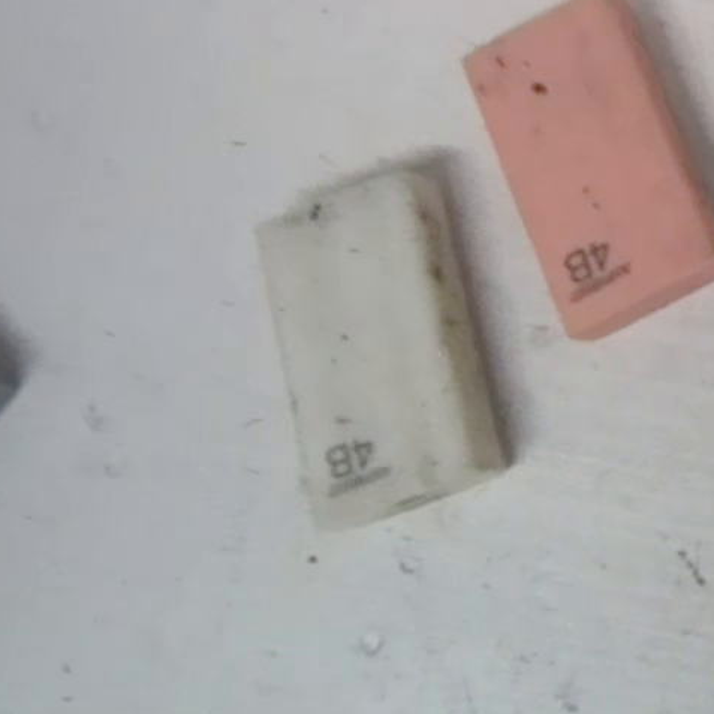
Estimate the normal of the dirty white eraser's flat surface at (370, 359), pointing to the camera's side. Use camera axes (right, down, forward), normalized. x=-0.57, y=-0.09, z=-0.81
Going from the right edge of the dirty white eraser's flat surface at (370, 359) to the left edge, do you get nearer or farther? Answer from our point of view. farther
